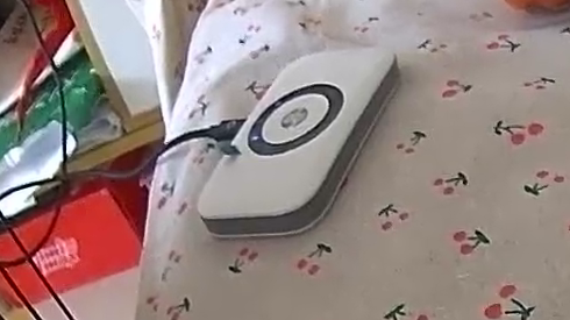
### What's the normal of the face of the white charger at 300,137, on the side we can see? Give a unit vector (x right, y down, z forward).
x=-0.37, y=-0.73, z=-0.58

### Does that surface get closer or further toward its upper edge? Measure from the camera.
Further.

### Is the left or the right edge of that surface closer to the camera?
The right edge.

